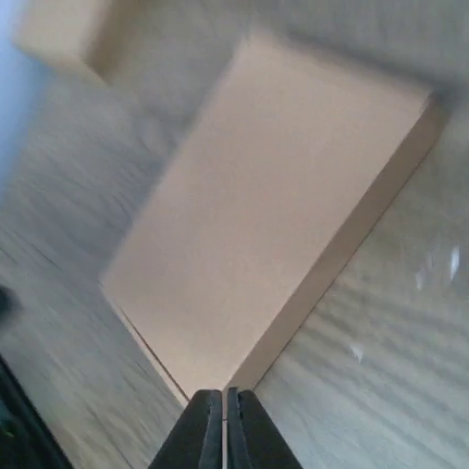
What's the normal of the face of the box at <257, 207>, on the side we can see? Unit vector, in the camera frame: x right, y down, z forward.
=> x=-0.55, y=-0.24, z=-0.80
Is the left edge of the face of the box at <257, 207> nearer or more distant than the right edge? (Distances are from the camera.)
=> More distant
